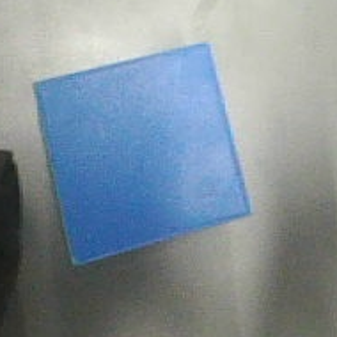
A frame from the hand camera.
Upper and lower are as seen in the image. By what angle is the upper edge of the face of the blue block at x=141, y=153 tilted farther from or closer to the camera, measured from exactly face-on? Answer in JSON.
{"direction": "none", "degrees": 0}
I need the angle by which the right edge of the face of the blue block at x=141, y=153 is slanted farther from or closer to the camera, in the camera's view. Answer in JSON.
{"direction": "farther", "degrees": 3}
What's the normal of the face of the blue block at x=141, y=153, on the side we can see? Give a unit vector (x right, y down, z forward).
[0.08, 0.01, -1.00]
